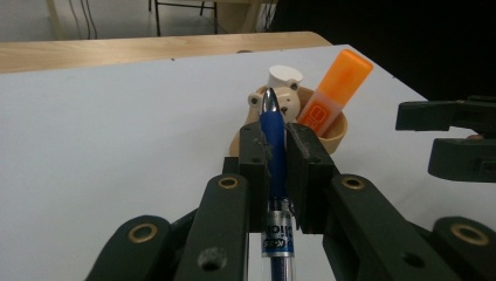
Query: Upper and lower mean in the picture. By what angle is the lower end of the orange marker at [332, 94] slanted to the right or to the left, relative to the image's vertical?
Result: To the left by 35 degrees
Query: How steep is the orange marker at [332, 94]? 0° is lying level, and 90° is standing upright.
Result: 79 degrees
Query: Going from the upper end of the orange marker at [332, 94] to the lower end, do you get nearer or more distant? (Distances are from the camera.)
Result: More distant
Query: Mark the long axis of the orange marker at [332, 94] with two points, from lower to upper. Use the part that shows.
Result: [308, 128] and [359, 55]
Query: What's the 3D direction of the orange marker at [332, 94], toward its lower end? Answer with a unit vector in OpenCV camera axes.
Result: (-0.39, 0.72, 0.58)
